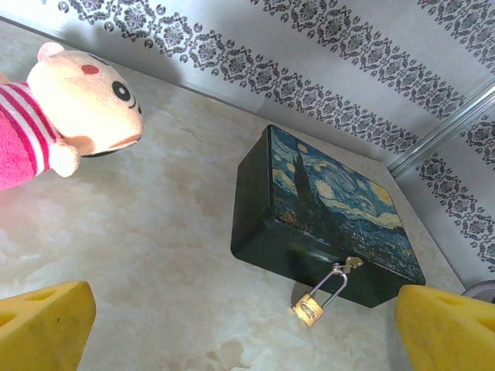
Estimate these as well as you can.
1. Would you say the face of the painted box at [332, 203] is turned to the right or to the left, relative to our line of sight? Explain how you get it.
Normal (right, down, forward): (0.52, -0.60, -0.60)
Result: To the right.
